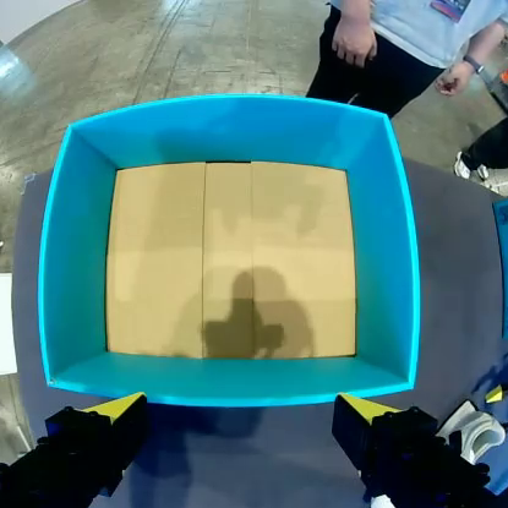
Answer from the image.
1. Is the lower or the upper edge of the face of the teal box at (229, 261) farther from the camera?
upper
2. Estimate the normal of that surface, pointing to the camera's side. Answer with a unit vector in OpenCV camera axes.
[0.05, -0.18, -0.98]
